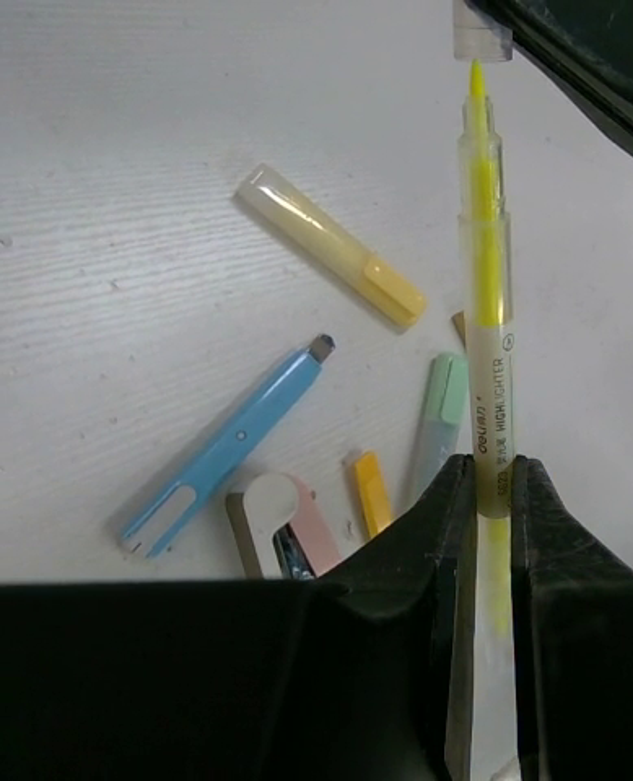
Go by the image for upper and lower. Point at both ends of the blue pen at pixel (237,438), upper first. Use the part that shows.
(329,337) and (133,553)
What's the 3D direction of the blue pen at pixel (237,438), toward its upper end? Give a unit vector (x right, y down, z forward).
[0.58, -0.70, 0.41]
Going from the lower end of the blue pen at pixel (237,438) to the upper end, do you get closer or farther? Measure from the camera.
Farther.
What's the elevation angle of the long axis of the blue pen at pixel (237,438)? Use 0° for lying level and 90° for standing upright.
2°.
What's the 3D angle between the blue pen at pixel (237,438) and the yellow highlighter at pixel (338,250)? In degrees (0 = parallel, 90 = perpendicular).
82°.
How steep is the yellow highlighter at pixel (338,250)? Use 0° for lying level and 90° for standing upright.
3°.
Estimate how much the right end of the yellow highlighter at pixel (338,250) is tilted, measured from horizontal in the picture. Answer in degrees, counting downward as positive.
39
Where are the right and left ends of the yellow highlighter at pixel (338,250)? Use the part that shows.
(419,317) and (248,176)
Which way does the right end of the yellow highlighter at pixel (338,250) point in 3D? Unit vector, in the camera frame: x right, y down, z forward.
[0.79, 0.58, 0.20]
